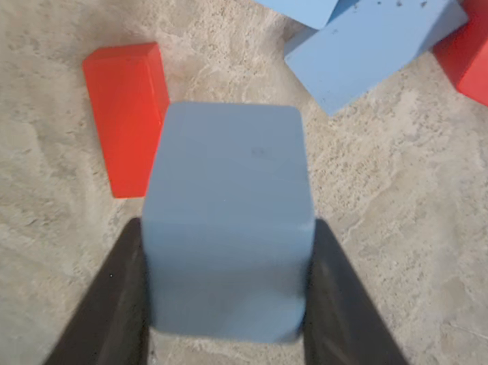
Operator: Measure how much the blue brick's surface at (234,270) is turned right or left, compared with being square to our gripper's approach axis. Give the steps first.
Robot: Normal (right, down, forward): x=-0.08, y=0.67, z=-0.74
Fingers: x=-0.02, y=-0.76, z=0.65
Result: left by 6 degrees
